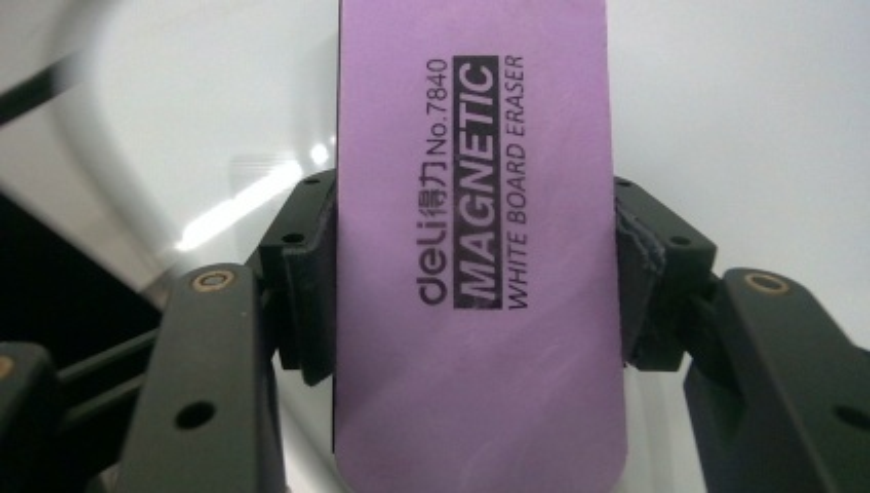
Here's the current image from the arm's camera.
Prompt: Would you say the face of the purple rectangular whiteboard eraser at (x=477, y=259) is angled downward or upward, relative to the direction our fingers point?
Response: upward

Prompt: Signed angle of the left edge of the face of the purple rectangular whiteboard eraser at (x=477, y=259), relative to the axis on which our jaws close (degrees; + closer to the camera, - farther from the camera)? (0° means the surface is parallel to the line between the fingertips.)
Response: 0

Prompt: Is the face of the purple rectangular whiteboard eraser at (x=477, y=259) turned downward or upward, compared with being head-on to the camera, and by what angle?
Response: upward by 3 deg

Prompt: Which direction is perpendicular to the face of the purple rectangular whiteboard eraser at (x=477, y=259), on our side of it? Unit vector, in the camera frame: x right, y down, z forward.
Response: (0.01, -0.09, -1.00)

